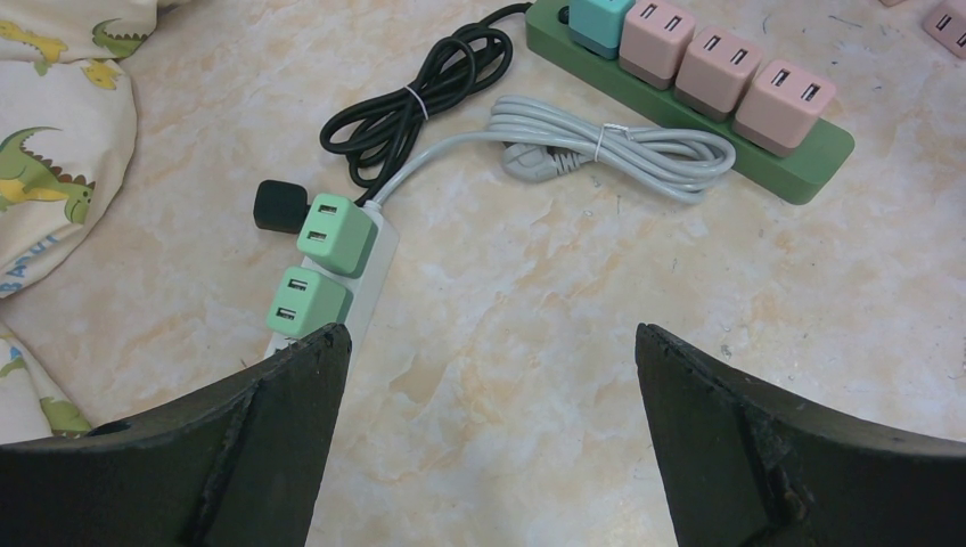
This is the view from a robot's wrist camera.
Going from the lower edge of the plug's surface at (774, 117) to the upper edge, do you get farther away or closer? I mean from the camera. Closer.
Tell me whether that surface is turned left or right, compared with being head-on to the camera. Left.
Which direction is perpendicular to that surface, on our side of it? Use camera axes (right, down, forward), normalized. x=-0.65, y=0.74, z=-0.15
